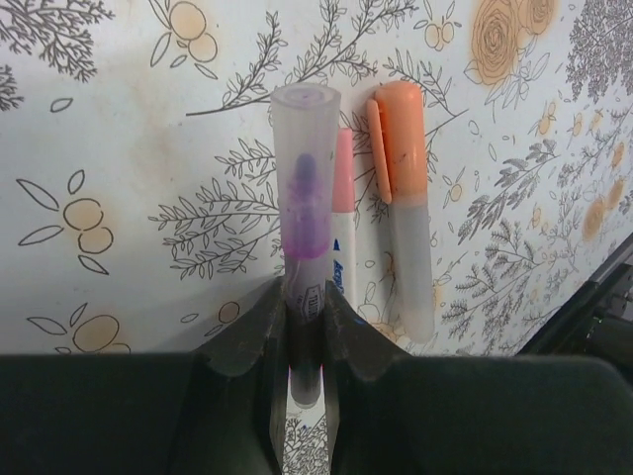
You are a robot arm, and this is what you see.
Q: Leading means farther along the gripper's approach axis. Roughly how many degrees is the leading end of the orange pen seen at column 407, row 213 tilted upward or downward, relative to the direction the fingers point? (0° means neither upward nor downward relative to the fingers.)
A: 68° upward
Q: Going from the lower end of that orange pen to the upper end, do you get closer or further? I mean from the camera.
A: closer
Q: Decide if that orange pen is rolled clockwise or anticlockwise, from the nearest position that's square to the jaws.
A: anticlockwise
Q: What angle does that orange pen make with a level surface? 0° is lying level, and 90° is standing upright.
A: 0°
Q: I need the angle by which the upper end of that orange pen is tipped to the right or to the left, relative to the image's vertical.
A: 6° to the left
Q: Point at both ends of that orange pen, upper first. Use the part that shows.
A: column 393, row 81 and column 421, row 342
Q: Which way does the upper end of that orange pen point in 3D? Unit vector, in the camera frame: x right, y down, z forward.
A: [-0.20, -0.87, -0.45]
